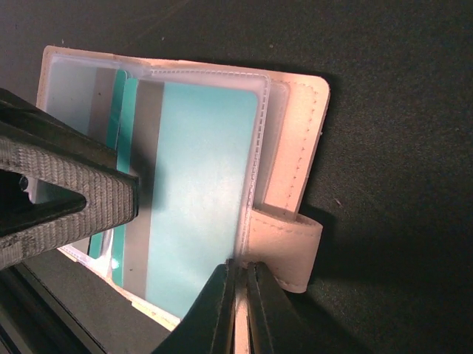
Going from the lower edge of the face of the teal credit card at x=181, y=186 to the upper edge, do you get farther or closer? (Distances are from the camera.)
Closer.
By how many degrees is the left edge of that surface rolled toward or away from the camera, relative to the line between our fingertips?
Away from the camera by 23 degrees.
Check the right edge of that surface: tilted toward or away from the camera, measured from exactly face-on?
Toward the camera.
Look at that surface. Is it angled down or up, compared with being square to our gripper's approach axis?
Up.
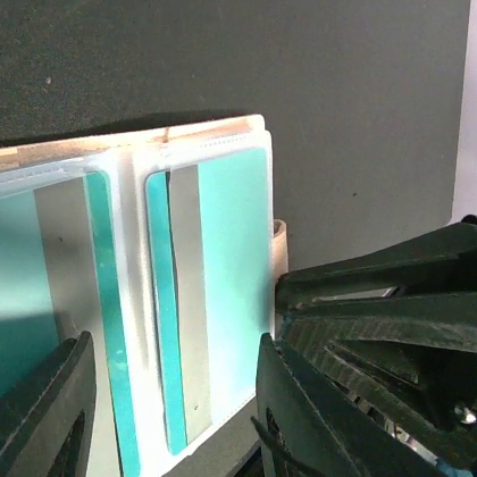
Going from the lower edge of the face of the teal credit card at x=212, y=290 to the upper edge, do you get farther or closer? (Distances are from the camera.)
Closer.
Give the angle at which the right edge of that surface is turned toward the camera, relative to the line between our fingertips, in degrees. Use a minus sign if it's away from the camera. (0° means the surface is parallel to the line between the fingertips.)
-48
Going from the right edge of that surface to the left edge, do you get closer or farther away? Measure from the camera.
Closer.
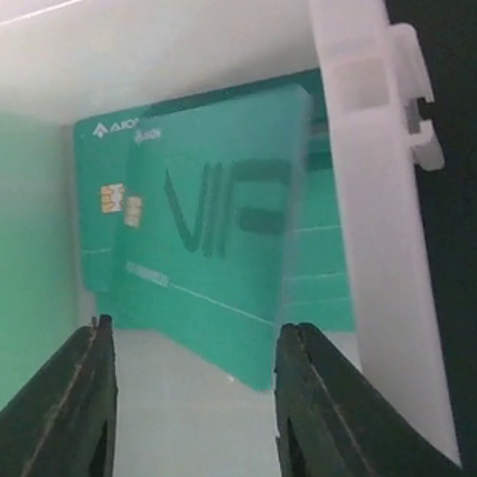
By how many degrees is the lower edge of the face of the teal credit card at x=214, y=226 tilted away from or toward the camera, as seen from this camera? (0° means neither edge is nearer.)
Away from the camera by 4 degrees.
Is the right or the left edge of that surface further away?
The left edge.
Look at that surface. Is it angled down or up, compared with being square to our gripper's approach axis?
Up.
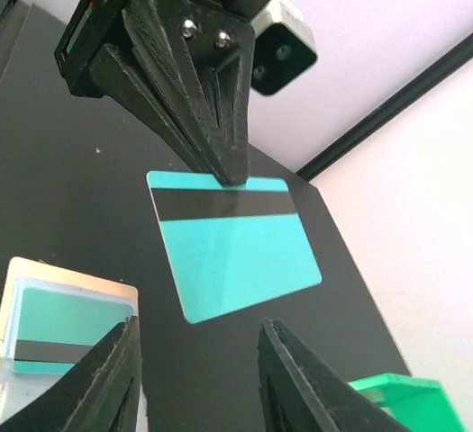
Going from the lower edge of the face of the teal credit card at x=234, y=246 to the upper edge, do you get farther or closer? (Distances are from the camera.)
Farther.
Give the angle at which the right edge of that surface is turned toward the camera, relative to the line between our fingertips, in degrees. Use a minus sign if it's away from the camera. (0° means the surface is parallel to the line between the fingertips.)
-38
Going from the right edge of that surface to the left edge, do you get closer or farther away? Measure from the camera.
Closer.
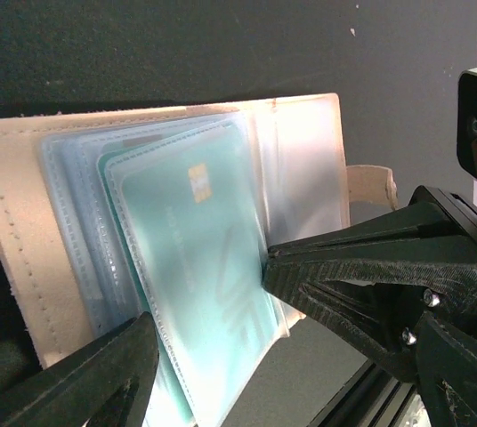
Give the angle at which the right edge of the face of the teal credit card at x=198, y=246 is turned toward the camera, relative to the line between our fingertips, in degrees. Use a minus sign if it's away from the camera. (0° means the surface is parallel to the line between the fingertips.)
-59
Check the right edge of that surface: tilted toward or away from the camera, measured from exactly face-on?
Away from the camera.
